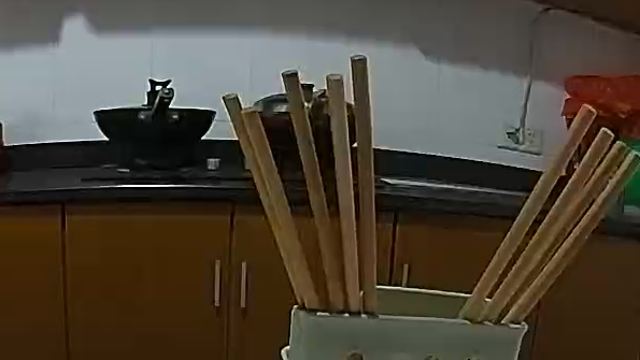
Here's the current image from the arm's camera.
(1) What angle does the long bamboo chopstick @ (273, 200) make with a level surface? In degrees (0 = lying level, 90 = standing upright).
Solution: 60 degrees
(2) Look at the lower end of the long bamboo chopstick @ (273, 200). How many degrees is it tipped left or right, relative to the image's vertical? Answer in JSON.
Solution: {"direction": "right", "degrees": 19}
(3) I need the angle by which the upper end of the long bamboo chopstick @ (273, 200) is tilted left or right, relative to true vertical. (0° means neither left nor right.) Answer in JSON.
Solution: {"direction": "left", "degrees": 21}
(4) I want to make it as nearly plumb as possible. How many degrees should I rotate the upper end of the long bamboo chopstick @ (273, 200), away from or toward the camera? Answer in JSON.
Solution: {"turn": "away", "degrees": 23}
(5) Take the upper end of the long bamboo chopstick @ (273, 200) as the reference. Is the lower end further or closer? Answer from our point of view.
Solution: further
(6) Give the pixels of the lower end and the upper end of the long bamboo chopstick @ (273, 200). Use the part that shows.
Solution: (310, 311) and (234, 91)
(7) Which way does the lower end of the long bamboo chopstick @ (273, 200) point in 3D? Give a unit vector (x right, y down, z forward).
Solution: [0.24, 0.87, 0.43]
